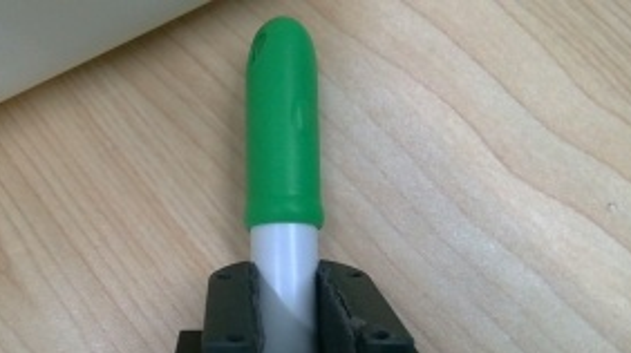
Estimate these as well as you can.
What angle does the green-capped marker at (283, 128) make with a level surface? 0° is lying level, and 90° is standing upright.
0 degrees
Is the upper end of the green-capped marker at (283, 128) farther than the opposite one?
yes
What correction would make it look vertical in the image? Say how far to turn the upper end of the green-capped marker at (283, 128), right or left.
turn it right by 1 degree
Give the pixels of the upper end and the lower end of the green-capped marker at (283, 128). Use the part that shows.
(282, 18) and (284, 227)
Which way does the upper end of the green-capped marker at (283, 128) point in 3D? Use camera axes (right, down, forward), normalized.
[-0.03, -0.95, 0.30]
